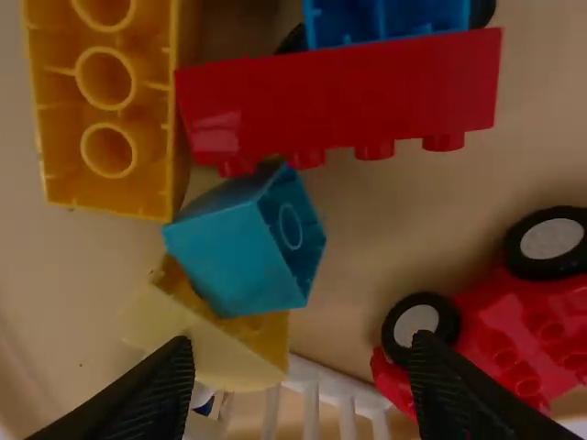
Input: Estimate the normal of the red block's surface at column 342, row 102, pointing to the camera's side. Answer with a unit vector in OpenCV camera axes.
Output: x=-0.02, y=0.37, z=-0.93
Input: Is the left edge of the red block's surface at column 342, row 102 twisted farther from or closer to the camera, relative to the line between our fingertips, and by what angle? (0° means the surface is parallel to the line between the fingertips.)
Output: 0 degrees.
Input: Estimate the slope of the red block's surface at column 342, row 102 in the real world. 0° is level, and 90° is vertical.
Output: 1 degree.
